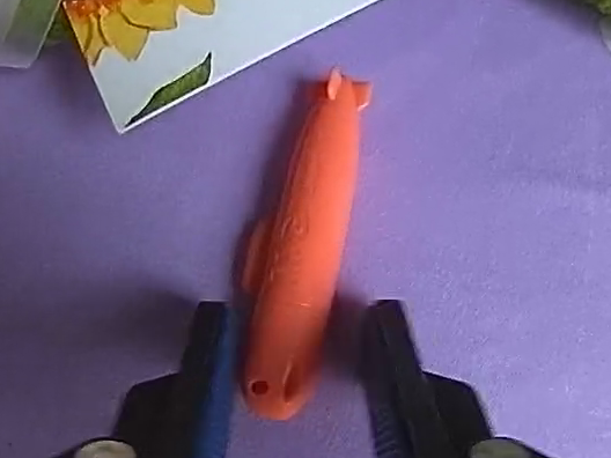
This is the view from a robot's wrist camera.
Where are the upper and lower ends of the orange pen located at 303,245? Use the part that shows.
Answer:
344,72 and 261,416
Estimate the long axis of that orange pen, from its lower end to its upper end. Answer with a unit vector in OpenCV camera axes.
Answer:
(0.22, -0.93, 0.29)
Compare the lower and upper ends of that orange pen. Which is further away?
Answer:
upper
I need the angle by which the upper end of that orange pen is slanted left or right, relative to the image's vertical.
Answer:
13° right
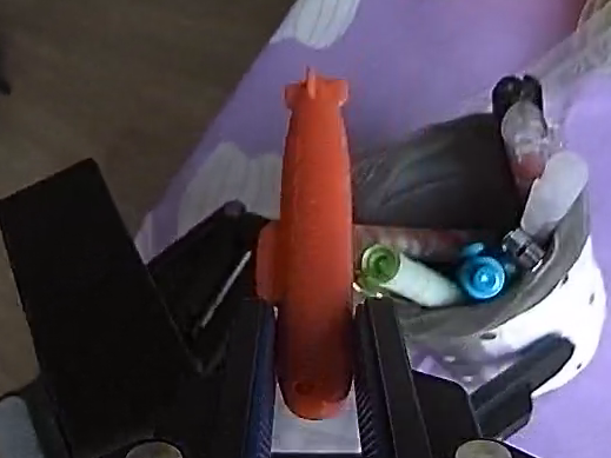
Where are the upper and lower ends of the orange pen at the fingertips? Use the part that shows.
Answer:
317,70 and 309,418
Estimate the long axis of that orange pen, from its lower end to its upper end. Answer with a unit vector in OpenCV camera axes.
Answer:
(0.03, -0.85, 0.53)
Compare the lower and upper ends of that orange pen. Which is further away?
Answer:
upper
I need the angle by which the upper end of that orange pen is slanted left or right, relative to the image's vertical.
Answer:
1° right
